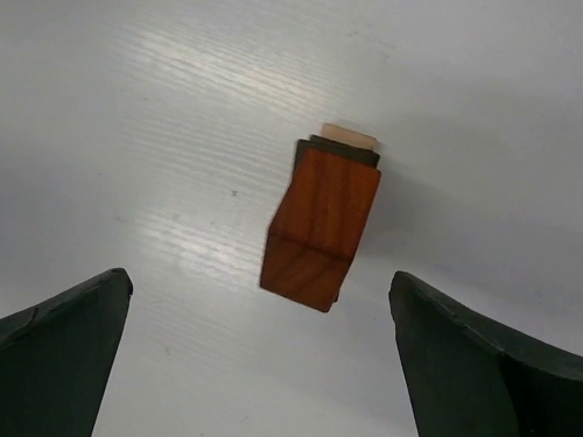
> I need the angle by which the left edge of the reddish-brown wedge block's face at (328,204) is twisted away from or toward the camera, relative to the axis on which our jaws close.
6 deg away from the camera
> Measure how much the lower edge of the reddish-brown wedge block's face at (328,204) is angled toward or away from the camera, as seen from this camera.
5 deg toward the camera
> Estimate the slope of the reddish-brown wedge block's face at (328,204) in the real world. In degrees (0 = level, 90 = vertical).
11 deg
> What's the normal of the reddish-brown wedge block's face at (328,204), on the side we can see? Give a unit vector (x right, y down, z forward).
x=-0.09, y=-0.06, z=-0.99
